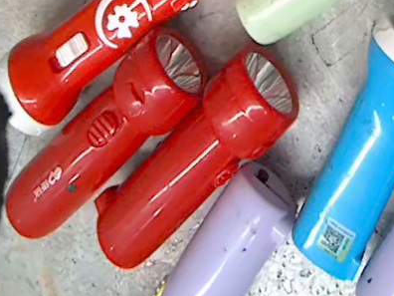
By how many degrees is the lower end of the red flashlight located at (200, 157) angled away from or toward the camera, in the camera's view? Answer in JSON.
{"direction": "away", "degrees": 32}
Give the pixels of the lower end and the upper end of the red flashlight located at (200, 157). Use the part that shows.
(104, 254) and (284, 73)
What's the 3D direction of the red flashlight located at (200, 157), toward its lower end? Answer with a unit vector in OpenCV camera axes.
x=-0.66, y=0.55, z=0.51
